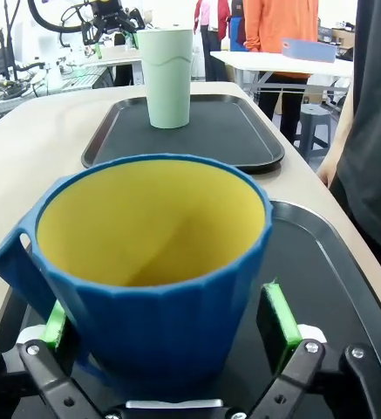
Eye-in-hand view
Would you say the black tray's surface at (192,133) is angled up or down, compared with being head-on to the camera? up
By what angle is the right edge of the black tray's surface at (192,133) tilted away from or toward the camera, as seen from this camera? toward by 3°
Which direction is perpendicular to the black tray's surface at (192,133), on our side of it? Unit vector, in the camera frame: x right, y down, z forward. x=-0.02, y=-0.82, z=-0.57
